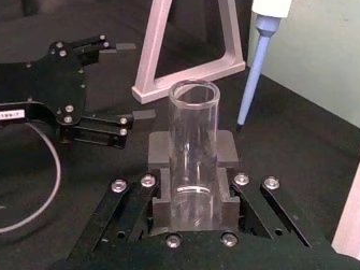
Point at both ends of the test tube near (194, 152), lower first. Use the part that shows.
(198, 230) and (190, 81)
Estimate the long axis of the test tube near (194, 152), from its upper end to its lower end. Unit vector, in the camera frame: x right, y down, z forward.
[0.05, 0.93, 0.36]
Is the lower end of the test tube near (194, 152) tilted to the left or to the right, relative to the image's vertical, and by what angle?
Right by 3 deg
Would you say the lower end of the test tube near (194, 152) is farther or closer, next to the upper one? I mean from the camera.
Farther
